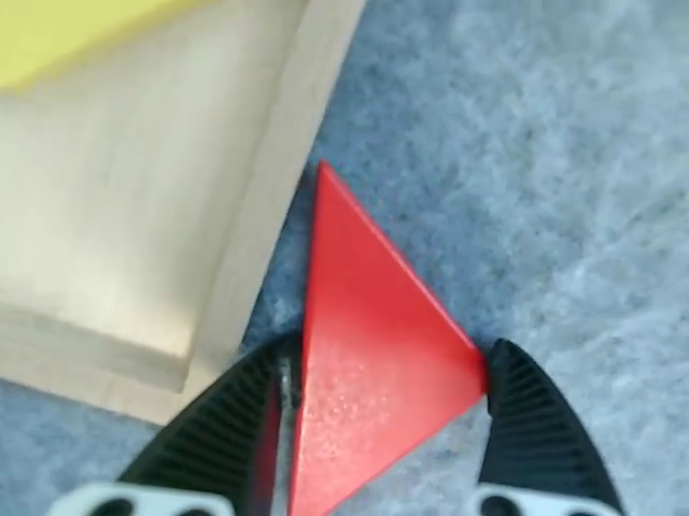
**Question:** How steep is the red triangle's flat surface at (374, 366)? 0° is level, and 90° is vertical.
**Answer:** 2°

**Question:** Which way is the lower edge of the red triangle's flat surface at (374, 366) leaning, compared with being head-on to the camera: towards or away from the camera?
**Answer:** away from the camera

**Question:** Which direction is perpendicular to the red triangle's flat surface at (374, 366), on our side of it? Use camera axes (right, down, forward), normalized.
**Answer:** x=-0.01, y=0.27, z=-0.96

